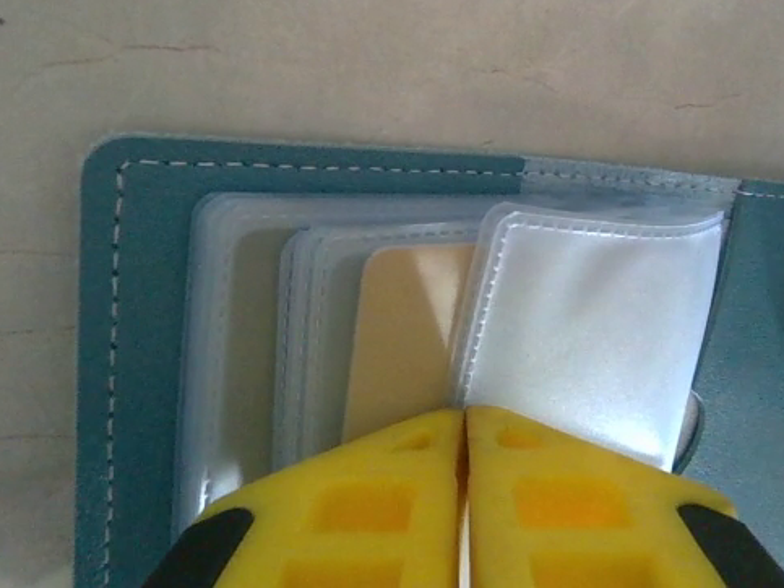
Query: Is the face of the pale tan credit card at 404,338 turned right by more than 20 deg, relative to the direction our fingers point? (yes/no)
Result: Yes
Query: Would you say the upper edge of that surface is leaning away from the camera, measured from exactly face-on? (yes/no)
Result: No
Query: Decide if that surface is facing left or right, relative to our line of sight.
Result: Right
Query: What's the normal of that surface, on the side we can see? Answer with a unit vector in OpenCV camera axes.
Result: x=0.40, y=0.39, z=-0.83
